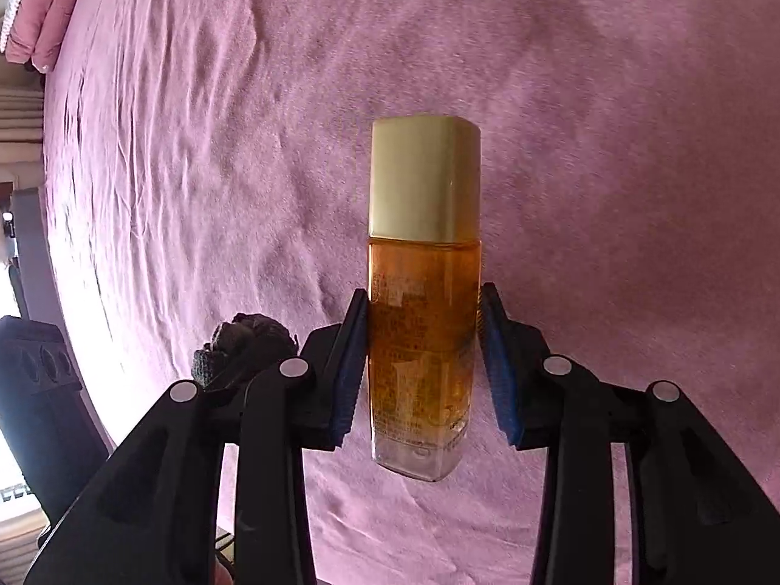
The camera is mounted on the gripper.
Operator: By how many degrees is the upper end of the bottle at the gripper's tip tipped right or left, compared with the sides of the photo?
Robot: 0 degrees.
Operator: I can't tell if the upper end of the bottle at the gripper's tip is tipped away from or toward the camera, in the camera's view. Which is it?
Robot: Toward.
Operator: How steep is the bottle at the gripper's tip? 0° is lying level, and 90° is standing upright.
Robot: 4 degrees.
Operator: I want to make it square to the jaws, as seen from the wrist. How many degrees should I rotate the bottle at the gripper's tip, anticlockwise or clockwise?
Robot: 0 degrees.
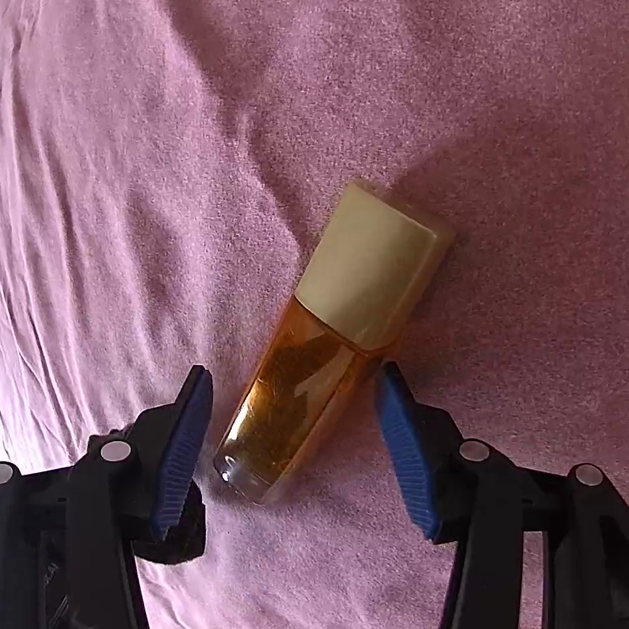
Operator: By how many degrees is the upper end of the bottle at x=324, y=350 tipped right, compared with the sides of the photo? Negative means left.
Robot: 29
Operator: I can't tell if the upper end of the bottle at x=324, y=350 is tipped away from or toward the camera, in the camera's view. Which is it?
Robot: Toward.
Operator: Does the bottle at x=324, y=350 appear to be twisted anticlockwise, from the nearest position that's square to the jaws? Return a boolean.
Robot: False
